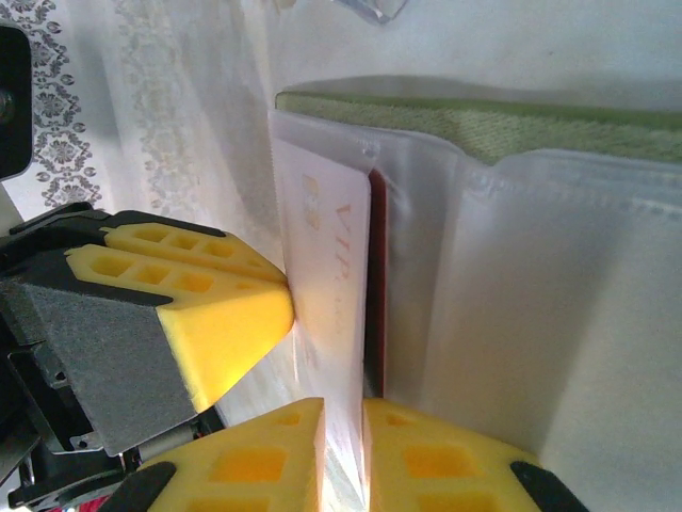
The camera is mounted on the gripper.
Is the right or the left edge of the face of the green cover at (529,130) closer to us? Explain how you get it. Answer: Normal (right, down, forward): (-0.84, 0.20, -0.51)
Result: Right.
